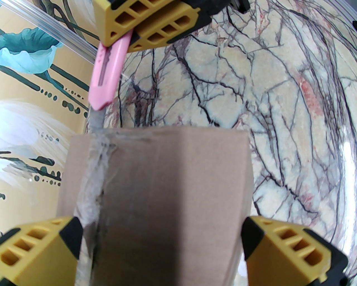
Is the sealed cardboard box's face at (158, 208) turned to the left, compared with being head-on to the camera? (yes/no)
yes
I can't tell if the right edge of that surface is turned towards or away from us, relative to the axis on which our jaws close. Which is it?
towards us
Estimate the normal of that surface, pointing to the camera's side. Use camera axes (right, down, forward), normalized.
x=-0.29, y=-0.38, z=-0.88
